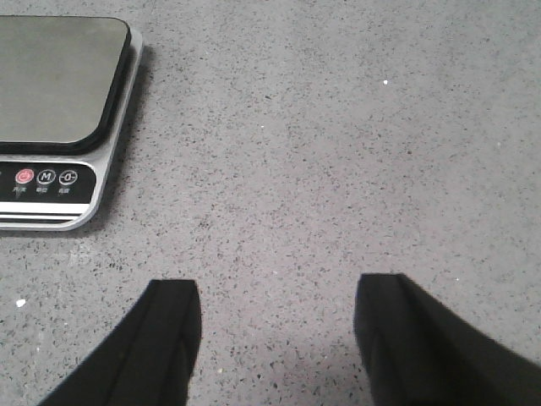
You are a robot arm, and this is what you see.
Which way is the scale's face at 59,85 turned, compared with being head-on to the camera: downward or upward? Up.
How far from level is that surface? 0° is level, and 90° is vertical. 1°.
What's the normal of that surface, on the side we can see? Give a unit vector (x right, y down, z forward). x=0.03, y=-0.53, z=-0.85
